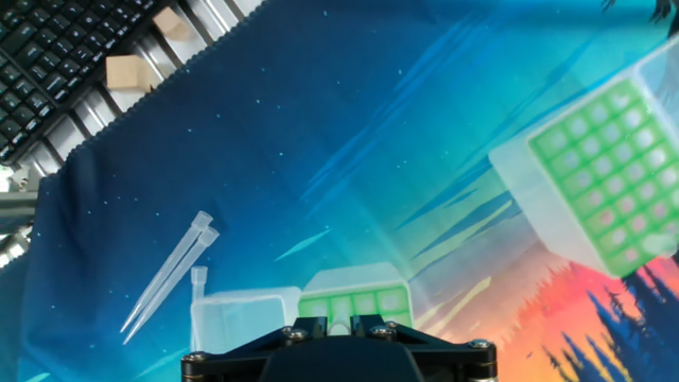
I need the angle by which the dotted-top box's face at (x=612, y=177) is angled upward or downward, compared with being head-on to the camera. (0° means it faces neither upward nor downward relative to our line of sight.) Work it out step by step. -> Normal (right, down, forward): [-0.08, 0.01, -1.00]
Result: Up by 1 degree
